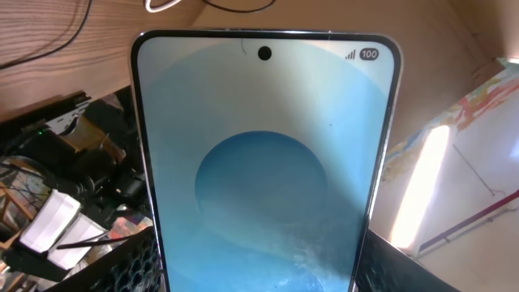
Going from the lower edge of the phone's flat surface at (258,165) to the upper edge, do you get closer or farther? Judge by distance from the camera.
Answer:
closer
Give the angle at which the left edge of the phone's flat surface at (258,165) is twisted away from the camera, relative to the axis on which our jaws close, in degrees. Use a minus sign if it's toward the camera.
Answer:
0
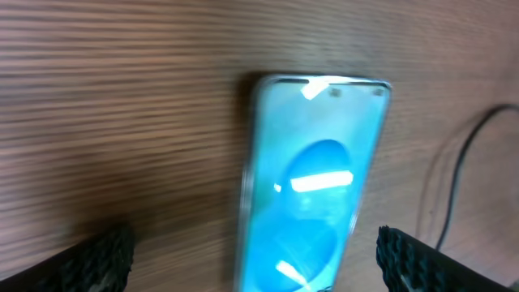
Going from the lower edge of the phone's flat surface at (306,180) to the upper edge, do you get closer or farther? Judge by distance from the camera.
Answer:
closer
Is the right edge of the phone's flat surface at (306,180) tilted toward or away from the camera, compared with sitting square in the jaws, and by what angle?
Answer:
away by 24°
